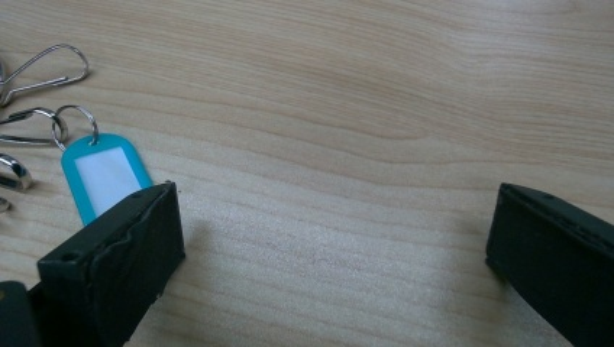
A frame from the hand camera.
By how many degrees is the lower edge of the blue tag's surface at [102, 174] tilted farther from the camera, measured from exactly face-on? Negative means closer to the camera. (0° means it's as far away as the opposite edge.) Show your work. Normal (right, down, forward): [0.12, -0.43, -0.89]
Result: -28
